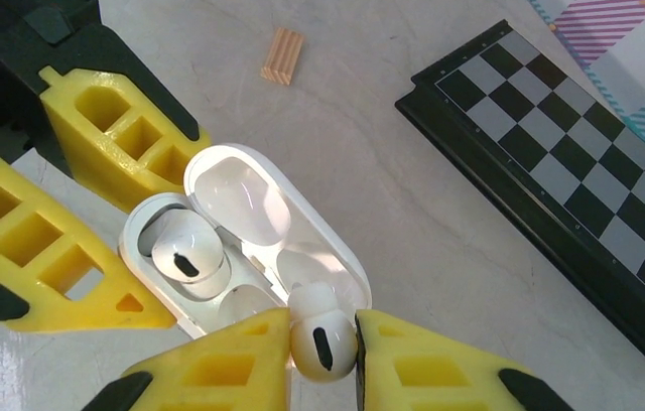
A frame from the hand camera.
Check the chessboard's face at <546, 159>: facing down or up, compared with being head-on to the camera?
up
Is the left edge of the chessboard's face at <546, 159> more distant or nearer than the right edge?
nearer
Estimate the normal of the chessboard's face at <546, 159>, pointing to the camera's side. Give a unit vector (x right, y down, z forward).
(0.24, -0.40, -0.88)
